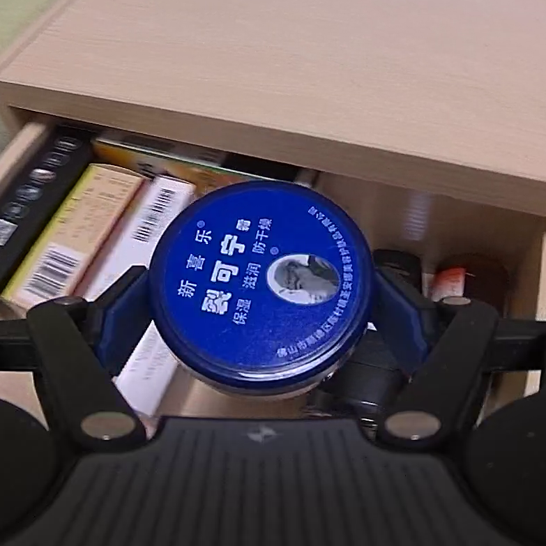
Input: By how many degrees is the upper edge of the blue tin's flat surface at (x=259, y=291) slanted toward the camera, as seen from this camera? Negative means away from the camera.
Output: -23
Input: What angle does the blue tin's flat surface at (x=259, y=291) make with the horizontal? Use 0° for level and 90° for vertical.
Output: 6°
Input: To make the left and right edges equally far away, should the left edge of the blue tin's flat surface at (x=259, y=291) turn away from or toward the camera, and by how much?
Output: turn it 5° toward the camera
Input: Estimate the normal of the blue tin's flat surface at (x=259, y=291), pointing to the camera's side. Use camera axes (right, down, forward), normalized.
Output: [-0.06, -0.42, -0.91]
